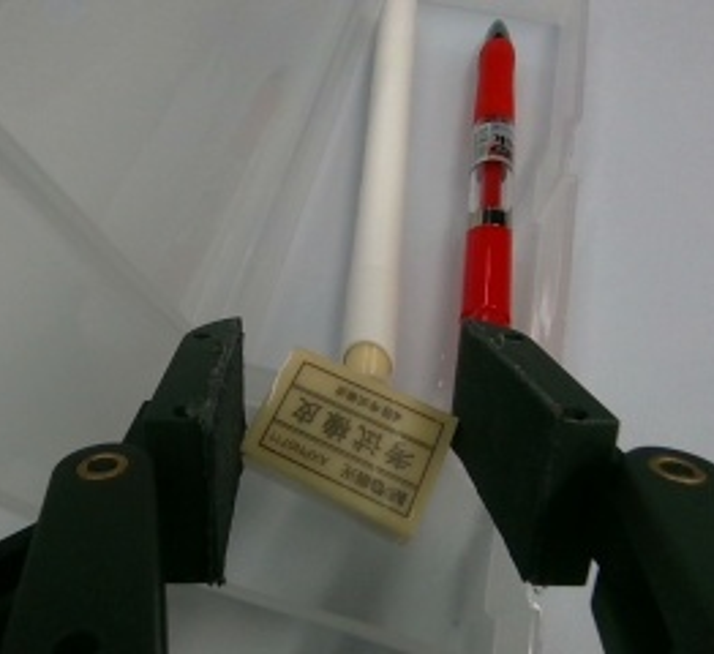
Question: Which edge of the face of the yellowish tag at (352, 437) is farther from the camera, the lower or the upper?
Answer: the upper edge

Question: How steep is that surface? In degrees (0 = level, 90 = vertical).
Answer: 10 degrees

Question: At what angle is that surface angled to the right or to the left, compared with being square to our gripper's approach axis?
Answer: 4 degrees to the left

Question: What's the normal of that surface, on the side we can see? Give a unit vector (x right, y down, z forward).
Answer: [0.04, -0.32, -0.95]

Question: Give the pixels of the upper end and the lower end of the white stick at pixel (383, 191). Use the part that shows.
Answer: (399, 0) and (369, 359)

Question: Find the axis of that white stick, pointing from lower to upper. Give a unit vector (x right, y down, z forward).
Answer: [0.09, -0.86, 0.50]

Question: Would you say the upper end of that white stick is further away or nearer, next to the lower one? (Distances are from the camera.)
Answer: further away

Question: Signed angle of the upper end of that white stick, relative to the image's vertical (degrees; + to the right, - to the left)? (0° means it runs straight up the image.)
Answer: 5

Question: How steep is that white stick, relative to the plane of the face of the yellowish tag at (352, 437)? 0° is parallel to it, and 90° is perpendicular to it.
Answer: 11 degrees

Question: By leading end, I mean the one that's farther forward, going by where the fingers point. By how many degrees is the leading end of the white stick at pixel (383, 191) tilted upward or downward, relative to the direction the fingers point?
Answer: 43 degrees upward

